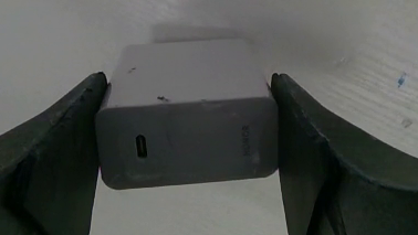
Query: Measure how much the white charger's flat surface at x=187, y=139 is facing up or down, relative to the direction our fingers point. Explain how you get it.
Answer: Normal (right, down, forward): [0.05, 0.46, -0.89]
Fingers: [0.00, -0.88, 0.47]
Result: up by 35°
